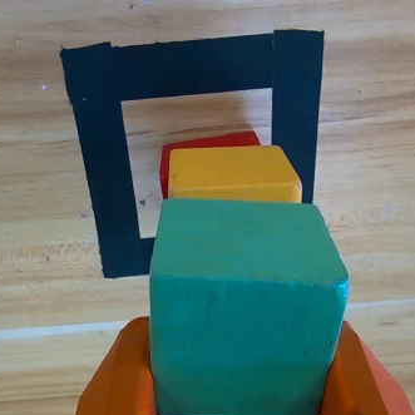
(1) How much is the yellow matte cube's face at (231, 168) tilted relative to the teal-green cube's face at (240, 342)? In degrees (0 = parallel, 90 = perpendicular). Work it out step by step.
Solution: Normal (right, down, forward): [-0.04, -0.89, -0.46]
Other normal: [-0.03, 0.41, -0.91]
Result: 87 degrees
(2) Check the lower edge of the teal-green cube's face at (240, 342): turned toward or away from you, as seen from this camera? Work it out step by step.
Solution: Normal (right, down, forward): [-0.03, 0.41, -0.91]
Result: away
